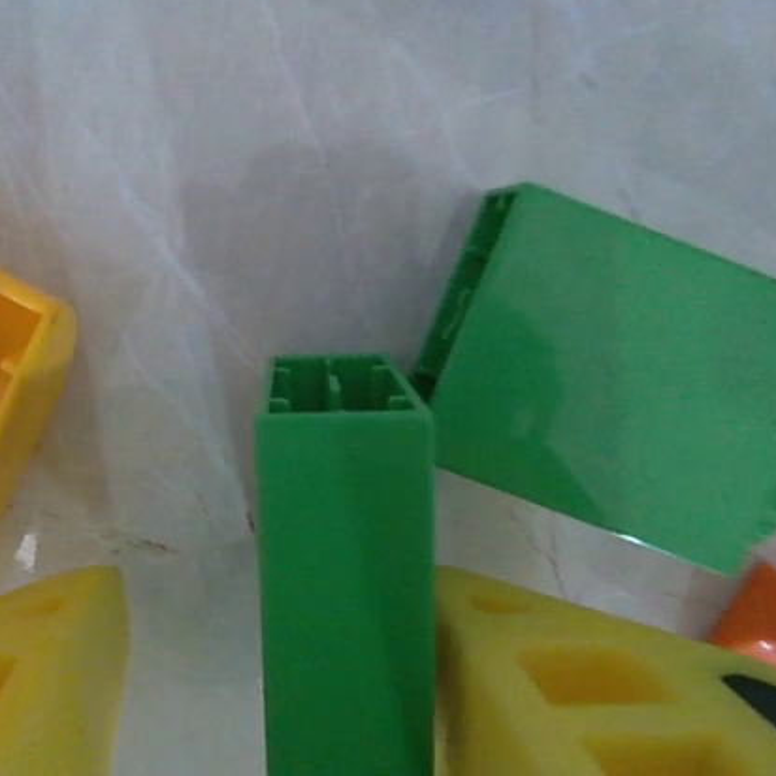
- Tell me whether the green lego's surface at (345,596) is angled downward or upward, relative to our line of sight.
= down
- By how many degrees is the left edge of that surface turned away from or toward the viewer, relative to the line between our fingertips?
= 0°
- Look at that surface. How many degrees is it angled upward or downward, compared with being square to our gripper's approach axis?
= 18° up
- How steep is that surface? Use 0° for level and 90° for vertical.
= 3°
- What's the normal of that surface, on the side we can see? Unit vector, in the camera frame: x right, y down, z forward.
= [0.17, 0.21, -0.96]
